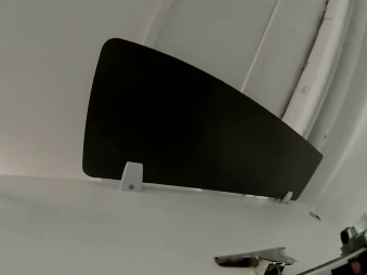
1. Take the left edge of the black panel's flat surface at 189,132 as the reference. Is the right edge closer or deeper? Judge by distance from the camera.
Deeper.
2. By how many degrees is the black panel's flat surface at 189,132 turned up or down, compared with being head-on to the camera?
Down by 15 degrees.
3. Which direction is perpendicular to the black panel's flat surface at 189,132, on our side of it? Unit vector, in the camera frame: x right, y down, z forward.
x=0.35, y=0.26, z=-0.90
